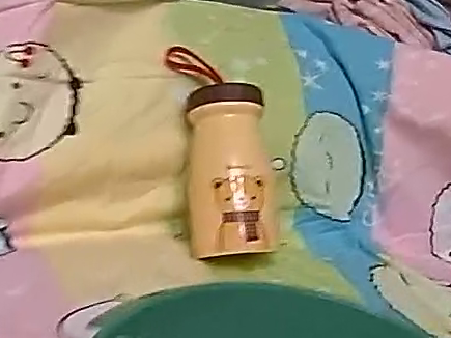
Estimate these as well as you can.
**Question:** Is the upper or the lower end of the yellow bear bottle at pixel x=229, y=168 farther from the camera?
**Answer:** Upper

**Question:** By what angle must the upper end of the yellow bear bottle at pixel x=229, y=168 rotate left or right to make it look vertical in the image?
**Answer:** Turn it right by 6°

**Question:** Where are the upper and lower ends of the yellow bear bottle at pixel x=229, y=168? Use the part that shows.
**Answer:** x=219, y=79 and x=239, y=259

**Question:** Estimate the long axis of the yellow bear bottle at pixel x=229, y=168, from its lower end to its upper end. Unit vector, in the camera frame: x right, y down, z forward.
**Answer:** x=-0.11, y=-0.95, z=0.28

